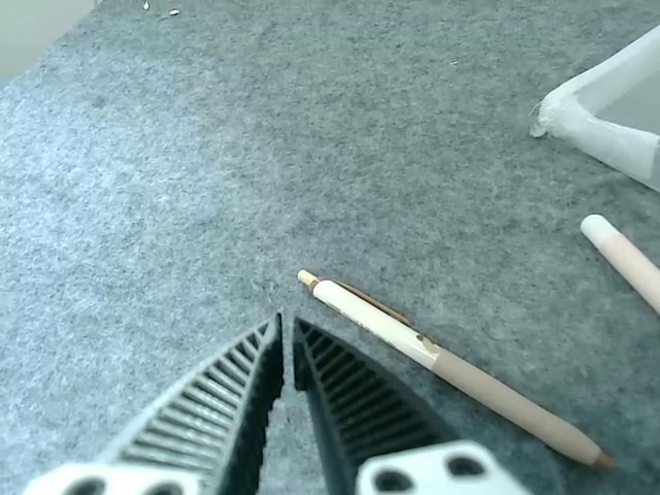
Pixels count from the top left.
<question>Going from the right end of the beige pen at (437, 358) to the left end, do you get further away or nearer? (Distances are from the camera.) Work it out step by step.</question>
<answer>Ends: left (299, 270); right (610, 468)
Axis, right to left (right, down, forward): x=-0.75, y=-0.43, z=0.50
Result: Further away.</answer>
